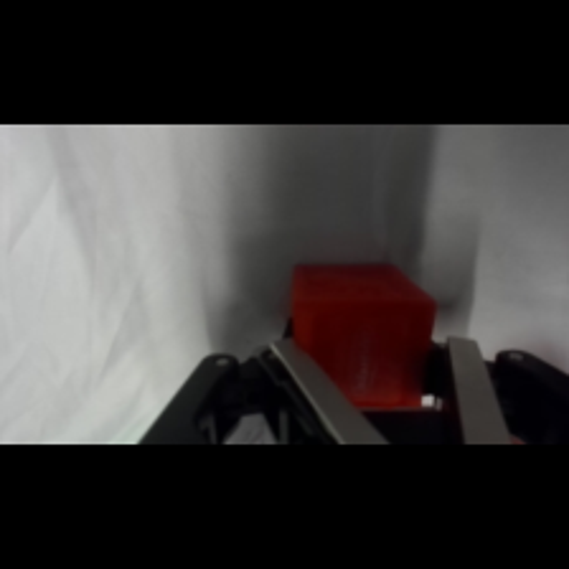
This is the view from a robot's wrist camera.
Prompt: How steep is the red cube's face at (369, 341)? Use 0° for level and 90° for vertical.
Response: 5 degrees

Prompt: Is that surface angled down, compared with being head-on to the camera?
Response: yes

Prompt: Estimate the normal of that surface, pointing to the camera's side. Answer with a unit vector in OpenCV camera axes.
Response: (0.02, 0.23, -0.97)

